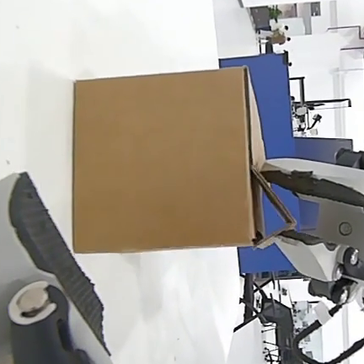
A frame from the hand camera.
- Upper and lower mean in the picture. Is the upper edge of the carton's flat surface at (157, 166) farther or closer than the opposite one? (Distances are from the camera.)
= farther
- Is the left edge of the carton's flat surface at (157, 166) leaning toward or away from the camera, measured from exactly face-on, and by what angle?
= away by 18 degrees
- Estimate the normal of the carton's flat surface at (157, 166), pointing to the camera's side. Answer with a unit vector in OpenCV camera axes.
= [-0.26, -0.11, -0.96]
